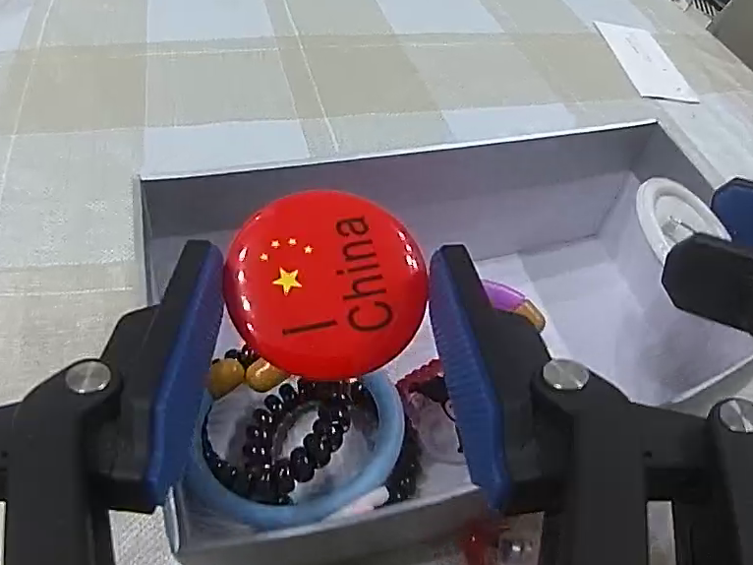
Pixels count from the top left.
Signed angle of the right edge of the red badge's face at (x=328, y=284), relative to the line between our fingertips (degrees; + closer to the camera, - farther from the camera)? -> 2
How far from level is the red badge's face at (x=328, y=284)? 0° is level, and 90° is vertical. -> 14°
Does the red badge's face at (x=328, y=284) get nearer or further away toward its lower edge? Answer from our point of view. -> nearer
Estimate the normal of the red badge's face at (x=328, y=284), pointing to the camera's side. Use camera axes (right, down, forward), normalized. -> (0.06, -0.39, -0.92)
